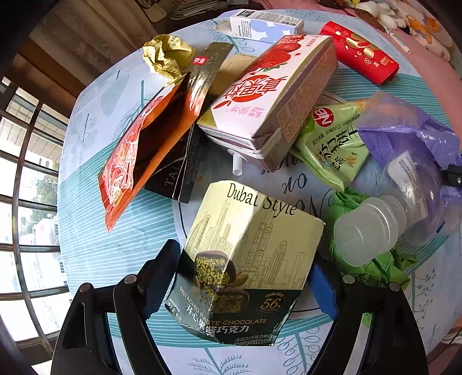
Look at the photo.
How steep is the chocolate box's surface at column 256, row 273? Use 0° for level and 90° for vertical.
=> 30 degrees
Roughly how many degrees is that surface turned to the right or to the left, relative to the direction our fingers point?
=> 19 degrees to the right
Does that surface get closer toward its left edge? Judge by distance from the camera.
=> Yes
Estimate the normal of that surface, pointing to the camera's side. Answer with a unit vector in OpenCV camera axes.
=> x=0.29, y=0.00, z=-0.96
